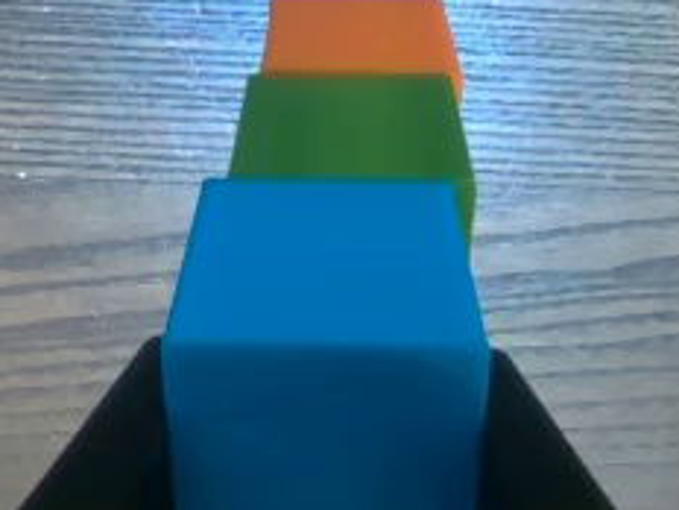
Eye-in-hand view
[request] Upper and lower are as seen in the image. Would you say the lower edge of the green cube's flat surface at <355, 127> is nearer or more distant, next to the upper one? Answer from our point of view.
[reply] nearer
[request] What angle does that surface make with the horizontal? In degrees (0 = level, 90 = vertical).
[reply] 79°
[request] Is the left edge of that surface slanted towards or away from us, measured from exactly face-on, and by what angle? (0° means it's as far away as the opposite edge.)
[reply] 2° towards
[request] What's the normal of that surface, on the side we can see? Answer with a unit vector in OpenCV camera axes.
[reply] [0.01, -0.69, -0.72]
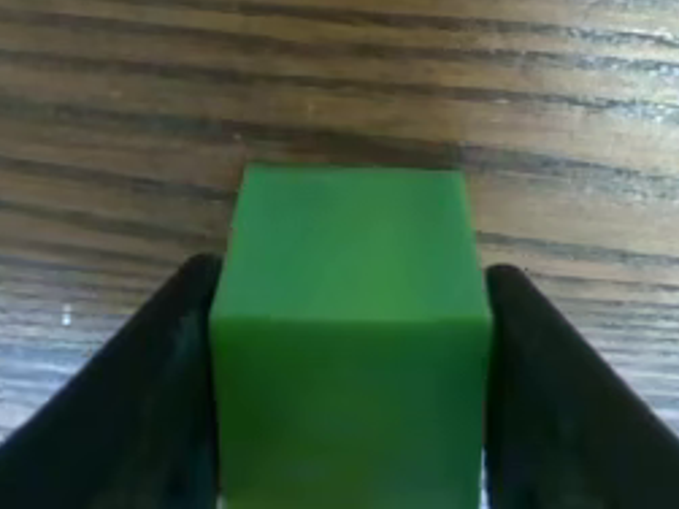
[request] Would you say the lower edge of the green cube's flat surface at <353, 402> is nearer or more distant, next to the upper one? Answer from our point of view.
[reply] more distant
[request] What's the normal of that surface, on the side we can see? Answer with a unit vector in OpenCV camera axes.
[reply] [-0.01, 0.50, -0.86]
